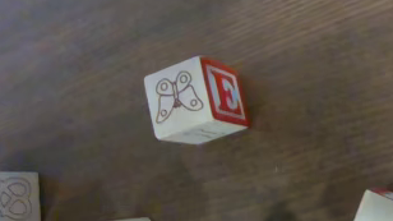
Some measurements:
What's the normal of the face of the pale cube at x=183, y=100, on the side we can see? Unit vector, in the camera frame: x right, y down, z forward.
x=-0.60, y=-0.12, z=-0.79

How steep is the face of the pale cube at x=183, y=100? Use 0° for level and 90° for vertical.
2°.

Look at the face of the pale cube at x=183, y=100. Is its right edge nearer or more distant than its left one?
Nearer.

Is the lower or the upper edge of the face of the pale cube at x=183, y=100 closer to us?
Lower.

